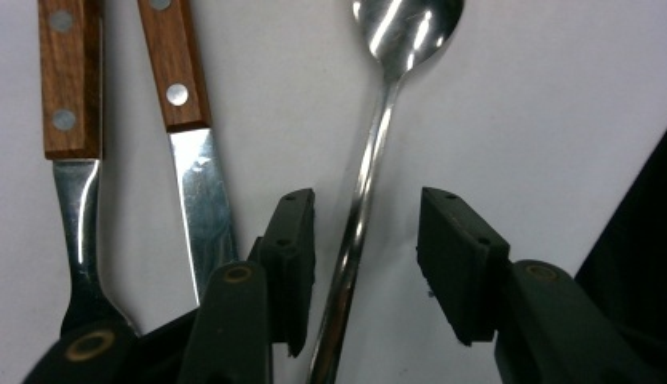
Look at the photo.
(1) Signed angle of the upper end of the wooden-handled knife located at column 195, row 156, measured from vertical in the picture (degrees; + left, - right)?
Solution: 11
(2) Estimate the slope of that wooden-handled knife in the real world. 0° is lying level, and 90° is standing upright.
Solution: 5 degrees.
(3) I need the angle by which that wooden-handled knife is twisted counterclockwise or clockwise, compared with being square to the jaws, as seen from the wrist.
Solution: 9 degrees counterclockwise.
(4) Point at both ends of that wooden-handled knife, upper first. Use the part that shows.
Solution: column 164, row 0 and column 223, row 294
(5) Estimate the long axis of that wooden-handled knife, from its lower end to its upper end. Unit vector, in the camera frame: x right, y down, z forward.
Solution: x=-0.15, y=-0.98, z=-0.13
